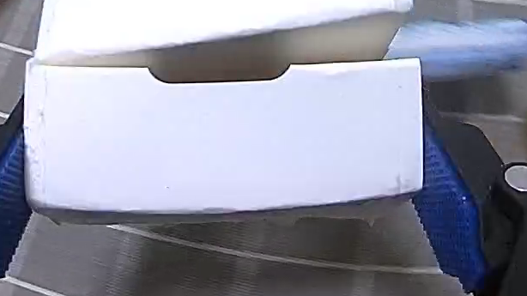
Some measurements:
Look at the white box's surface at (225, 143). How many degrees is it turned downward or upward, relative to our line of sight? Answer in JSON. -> {"direction": "down", "degrees": 1}
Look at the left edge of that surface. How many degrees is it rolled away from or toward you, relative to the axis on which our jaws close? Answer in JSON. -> {"direction": "away", "degrees": 2}
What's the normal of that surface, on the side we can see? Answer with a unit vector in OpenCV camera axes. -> [0.04, 0.02, -1.00]
